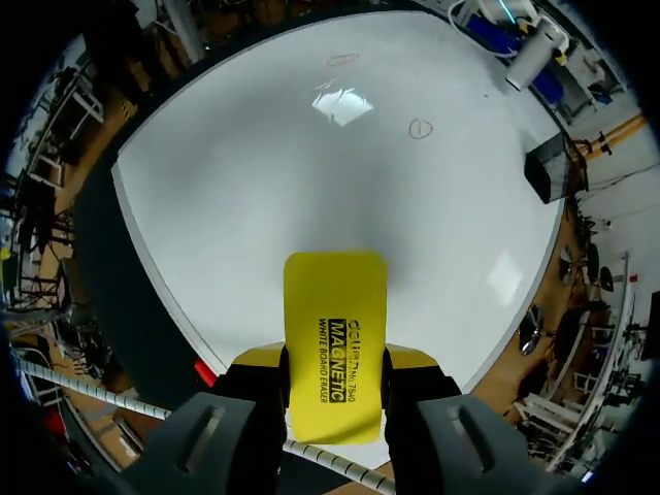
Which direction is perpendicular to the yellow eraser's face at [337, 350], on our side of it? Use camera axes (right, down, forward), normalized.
(-0.01, -0.20, -0.98)
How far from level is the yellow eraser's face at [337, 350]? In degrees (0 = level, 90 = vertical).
5 degrees
